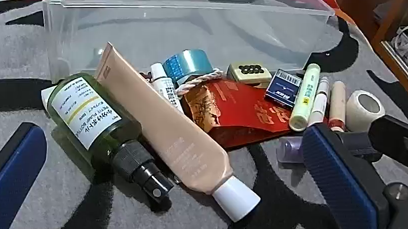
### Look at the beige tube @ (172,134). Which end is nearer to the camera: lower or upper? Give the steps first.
Ends: upper (97,53); lower (250,210)
Axis, lower to upper (right, down, forward): x=-0.70, y=-0.67, z=0.23
Result: the lower end

